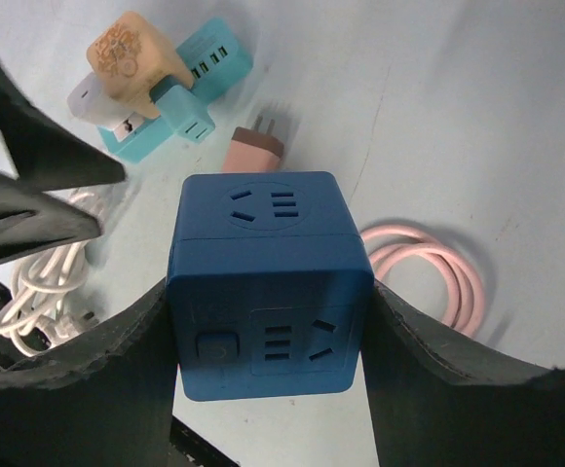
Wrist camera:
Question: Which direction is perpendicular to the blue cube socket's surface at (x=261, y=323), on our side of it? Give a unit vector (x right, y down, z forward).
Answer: (0.09, 0.52, -0.85)

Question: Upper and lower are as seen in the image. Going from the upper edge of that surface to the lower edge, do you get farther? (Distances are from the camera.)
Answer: yep

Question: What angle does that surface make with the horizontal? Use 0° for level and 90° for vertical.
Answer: 45 degrees

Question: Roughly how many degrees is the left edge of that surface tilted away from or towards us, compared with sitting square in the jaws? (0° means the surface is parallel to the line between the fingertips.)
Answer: 4 degrees towards us

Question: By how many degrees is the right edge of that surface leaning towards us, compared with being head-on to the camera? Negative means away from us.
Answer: -4

